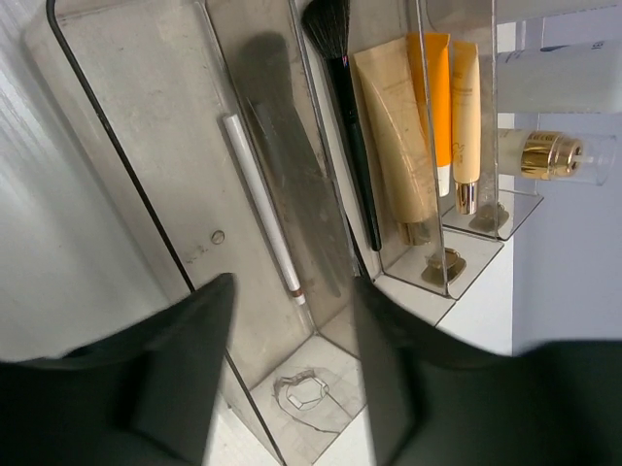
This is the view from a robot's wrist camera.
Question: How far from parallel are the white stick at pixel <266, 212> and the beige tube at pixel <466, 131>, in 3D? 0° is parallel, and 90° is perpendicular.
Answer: 3 degrees

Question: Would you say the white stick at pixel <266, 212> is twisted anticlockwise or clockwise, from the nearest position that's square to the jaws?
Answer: Anticlockwise

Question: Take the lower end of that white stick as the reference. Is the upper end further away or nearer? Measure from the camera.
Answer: Nearer

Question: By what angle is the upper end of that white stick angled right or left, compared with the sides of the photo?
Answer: Left by 21 degrees

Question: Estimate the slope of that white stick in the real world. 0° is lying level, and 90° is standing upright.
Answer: 1 degree

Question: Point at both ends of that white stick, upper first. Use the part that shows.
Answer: <229, 115> and <302, 304>

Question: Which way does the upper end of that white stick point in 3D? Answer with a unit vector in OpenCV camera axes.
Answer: x=-0.26, y=-0.82, z=-0.52

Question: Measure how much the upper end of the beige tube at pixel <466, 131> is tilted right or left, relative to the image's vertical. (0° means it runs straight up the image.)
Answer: 0 degrees

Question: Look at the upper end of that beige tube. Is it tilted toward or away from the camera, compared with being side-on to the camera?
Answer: Toward

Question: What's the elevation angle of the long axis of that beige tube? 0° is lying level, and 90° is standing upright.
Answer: 3 degrees

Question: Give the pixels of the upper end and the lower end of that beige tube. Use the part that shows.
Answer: <466, 40> and <466, 214>

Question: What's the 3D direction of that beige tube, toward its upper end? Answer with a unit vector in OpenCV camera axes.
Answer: x=-0.22, y=-0.82, z=-0.53

